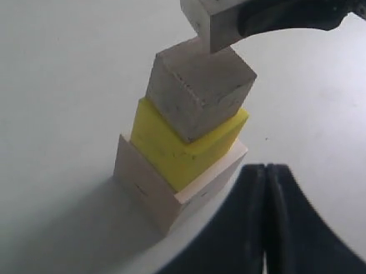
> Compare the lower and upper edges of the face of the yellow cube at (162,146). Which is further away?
Lower.
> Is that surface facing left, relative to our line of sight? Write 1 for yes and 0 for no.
1
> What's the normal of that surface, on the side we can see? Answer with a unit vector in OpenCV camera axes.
[-0.73, 0.49, -0.48]
